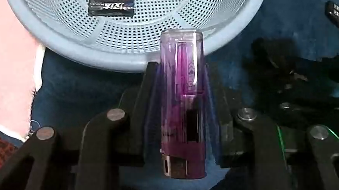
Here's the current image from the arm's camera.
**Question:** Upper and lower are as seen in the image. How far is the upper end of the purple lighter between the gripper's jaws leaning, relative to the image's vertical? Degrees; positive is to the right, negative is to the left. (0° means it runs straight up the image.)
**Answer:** 0

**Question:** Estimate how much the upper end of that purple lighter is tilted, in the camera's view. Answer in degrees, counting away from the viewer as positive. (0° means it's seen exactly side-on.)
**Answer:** -4

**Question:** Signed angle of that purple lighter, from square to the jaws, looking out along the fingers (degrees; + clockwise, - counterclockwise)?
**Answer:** 0

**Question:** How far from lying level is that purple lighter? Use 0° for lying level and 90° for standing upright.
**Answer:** 4 deg.

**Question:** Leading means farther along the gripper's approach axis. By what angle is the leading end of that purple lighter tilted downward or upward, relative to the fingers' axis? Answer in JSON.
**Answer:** {"direction": "up", "degrees": 56}

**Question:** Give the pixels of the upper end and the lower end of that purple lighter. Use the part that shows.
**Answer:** column 183, row 29 and column 182, row 179

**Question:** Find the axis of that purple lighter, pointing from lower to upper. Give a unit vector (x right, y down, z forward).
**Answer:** [0.02, -1.00, -0.03]

